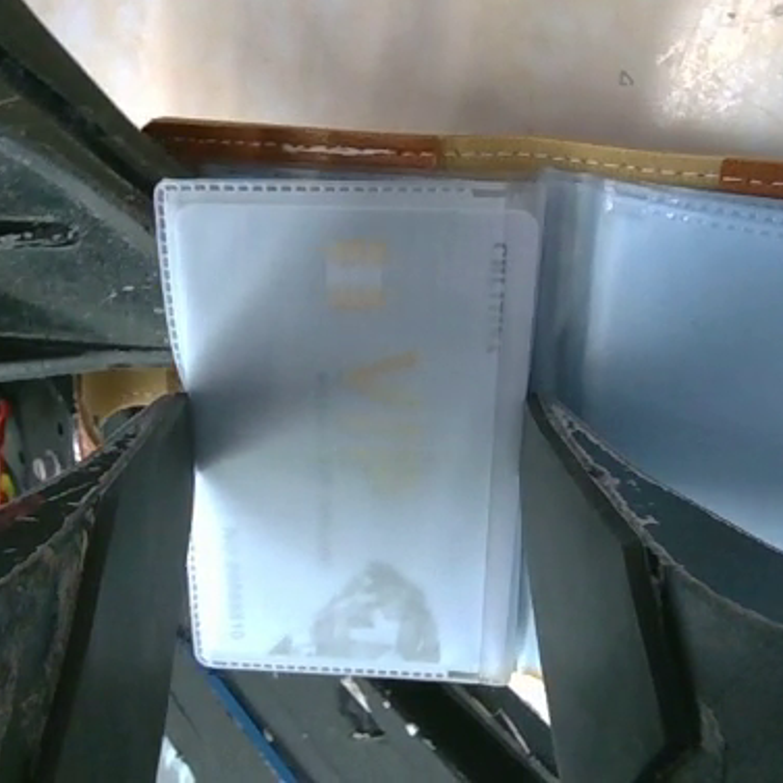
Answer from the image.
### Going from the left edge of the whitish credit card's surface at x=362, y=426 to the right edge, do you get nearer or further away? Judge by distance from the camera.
Nearer.

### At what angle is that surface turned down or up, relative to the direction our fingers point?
31° up.

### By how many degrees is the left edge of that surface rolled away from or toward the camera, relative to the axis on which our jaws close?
7° away.

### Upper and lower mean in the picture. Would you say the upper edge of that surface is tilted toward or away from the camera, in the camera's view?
Toward.

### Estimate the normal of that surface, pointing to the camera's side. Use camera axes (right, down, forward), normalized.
[-0.10, 0.41, -0.90]

